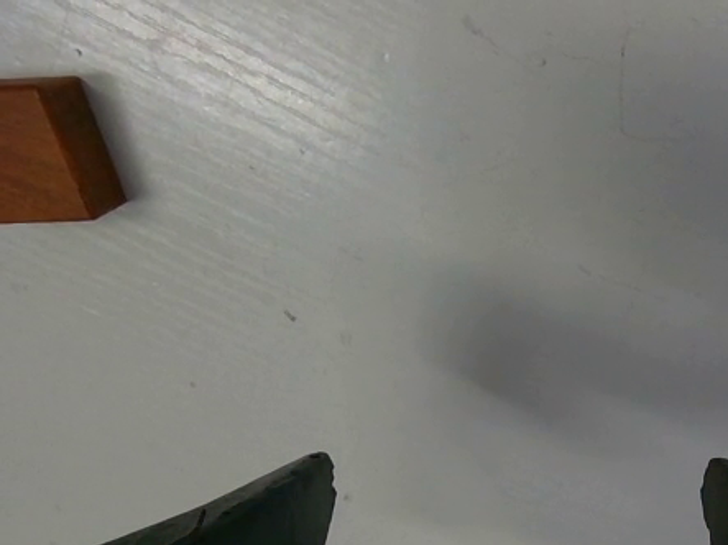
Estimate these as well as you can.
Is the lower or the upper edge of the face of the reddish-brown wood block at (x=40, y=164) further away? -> The lower edge.
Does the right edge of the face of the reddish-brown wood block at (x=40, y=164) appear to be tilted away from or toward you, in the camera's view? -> Toward me.
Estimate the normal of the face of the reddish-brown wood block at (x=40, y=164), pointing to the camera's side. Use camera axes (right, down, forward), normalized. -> (-0.25, 0.37, -0.90)
